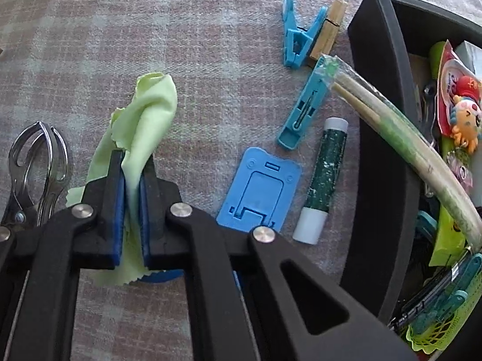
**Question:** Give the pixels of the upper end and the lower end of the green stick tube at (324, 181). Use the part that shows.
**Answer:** (337, 117) and (303, 243)

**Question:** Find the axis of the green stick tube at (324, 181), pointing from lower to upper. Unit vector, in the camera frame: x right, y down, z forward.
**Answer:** [0.31, -0.95, 0.07]

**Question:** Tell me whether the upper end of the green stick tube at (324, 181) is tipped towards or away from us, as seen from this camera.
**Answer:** Away

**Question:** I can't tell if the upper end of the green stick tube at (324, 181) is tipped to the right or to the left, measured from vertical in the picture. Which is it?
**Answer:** Right

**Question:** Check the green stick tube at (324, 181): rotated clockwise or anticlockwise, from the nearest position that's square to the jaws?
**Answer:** Clockwise

